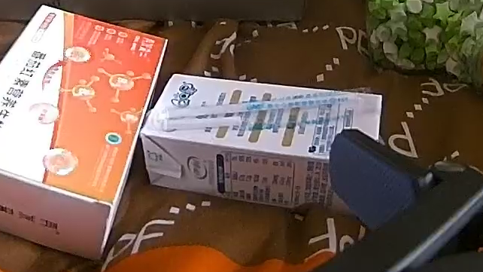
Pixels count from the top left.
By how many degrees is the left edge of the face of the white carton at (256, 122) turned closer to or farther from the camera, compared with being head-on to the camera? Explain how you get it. Normal (right, down, forward): [-0.02, -0.73, -0.68]
Result: 0°.
